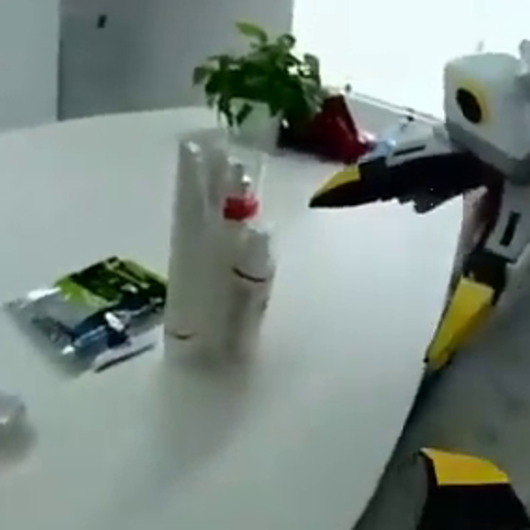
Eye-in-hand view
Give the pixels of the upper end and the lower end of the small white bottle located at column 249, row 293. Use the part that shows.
column 260, row 226 and column 237, row 360
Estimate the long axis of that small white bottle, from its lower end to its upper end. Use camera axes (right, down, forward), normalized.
[0.15, -0.89, -0.43]
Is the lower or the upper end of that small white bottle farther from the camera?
lower
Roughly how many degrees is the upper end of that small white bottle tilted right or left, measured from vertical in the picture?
right by 10 deg
